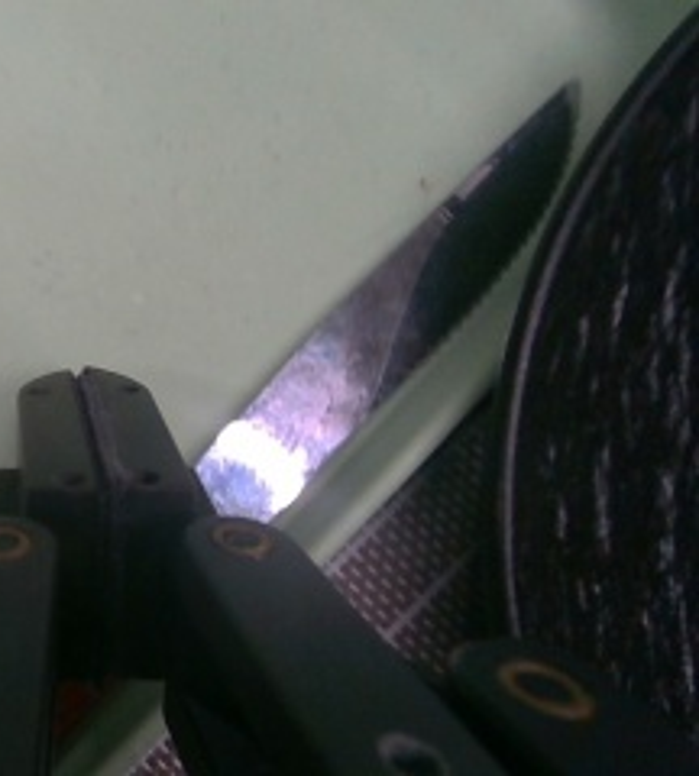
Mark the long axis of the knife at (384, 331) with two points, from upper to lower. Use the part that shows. (596, 96) and (219, 513)
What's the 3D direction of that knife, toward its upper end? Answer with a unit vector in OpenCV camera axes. x=0.60, y=-0.74, z=0.31
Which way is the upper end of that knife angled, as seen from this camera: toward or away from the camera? away
